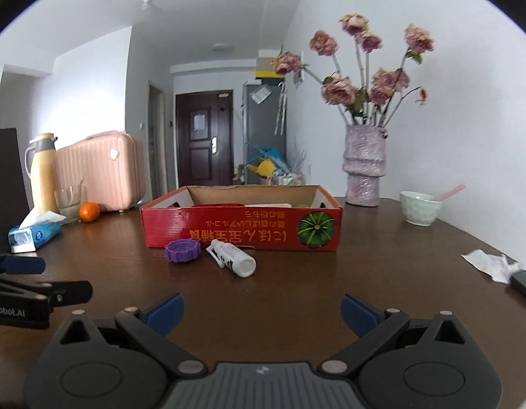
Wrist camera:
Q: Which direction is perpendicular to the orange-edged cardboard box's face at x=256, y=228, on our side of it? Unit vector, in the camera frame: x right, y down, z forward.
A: x=-0.06, y=0.25, z=-0.97
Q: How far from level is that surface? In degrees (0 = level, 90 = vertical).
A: 88 degrees
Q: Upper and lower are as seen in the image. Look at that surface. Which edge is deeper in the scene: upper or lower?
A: the lower edge
